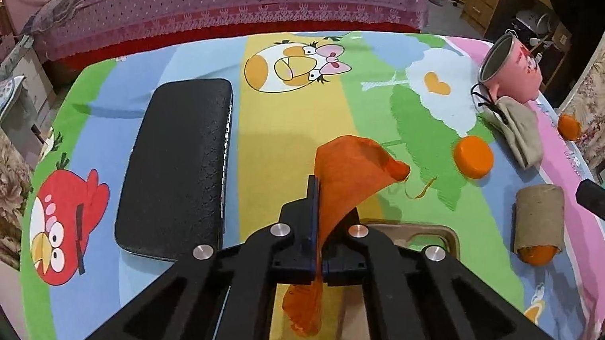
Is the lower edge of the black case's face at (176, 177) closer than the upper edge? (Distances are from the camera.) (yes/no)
Yes
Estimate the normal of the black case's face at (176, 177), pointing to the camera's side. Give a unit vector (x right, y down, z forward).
x=0.06, y=-0.45, z=-0.89
